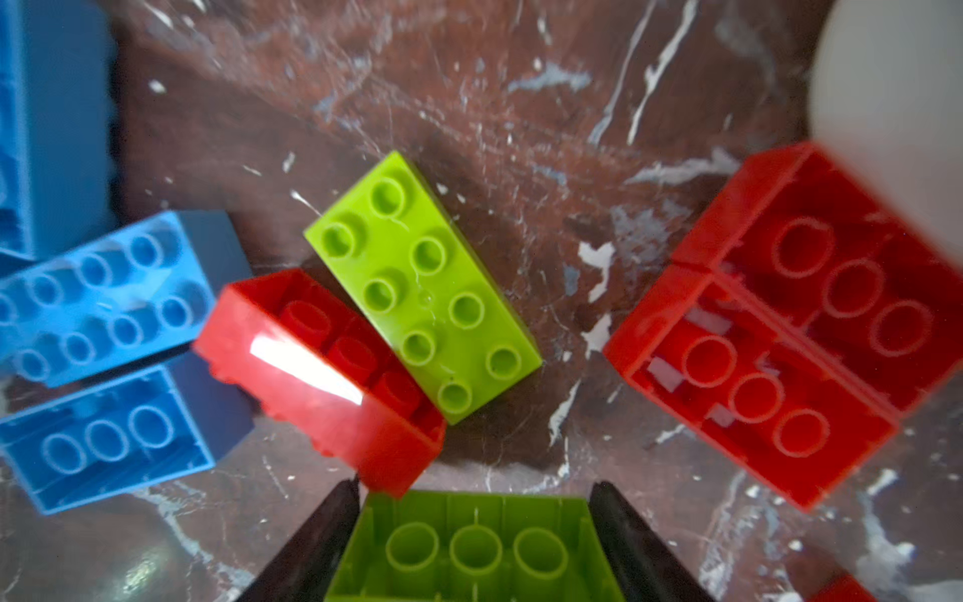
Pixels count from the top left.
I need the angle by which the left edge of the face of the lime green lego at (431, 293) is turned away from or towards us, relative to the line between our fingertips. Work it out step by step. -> Normal (right, down, forward): [0.00, 0.19, -0.98]
Line between the fingertips: [1.00, 0.00, 0.05]
Result: 3° away from us
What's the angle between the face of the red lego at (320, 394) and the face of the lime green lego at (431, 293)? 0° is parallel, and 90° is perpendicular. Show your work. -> Normal (right, down, forward): [0.04, 0.19, -0.98]
Other normal: [0.00, 0.19, -0.98]
Result: 3°
